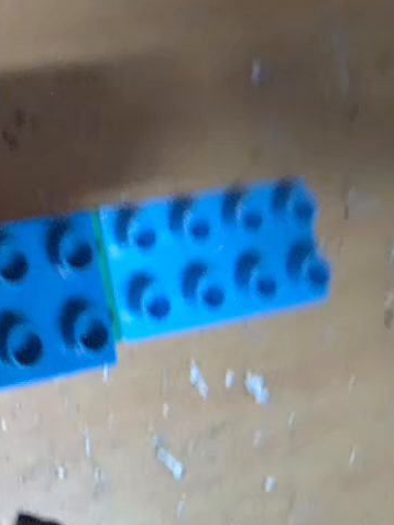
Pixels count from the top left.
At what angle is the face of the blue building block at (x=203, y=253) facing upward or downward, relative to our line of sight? 3° down
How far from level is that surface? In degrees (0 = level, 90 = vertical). 4°
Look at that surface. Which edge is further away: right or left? right
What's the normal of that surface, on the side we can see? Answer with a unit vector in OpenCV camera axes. x=0.68, y=0.05, z=-0.73
